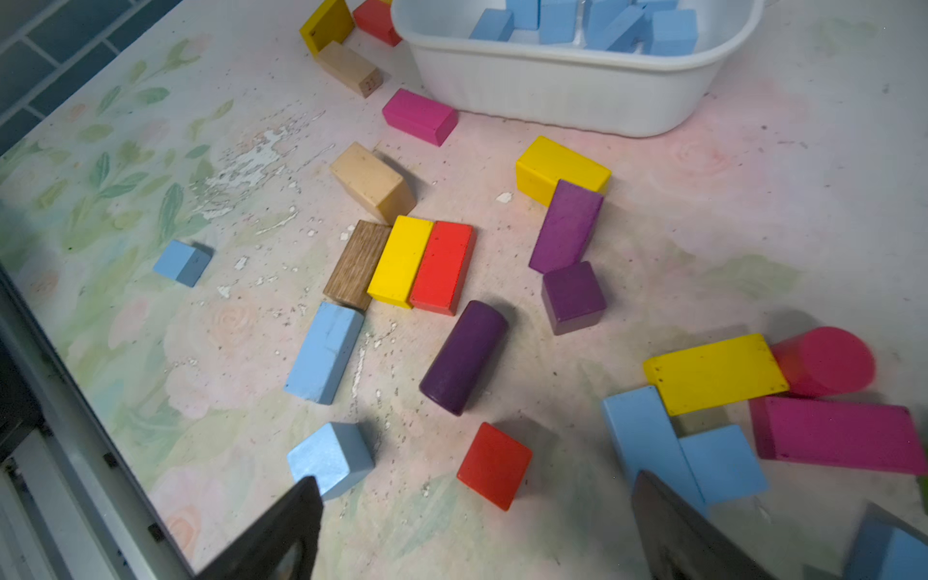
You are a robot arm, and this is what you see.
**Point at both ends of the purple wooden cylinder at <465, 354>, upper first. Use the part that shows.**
<491, 307> and <437, 404>

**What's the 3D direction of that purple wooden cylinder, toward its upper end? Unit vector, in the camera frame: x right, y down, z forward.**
x=0.51, y=-0.83, z=0.22

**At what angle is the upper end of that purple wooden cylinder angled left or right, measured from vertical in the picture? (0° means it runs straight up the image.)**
29° right.

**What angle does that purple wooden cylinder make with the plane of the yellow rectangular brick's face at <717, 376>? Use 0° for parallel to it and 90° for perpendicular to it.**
2°.

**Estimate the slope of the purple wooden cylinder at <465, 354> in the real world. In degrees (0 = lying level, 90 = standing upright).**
2°.

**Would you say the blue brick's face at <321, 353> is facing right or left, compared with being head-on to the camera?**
Left.

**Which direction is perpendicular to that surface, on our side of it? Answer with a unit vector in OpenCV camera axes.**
x=-0.17, y=-0.37, z=-0.91

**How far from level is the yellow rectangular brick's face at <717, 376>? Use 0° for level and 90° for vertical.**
0°.

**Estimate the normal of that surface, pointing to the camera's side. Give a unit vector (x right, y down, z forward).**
x=-0.17, y=-0.39, z=-0.90

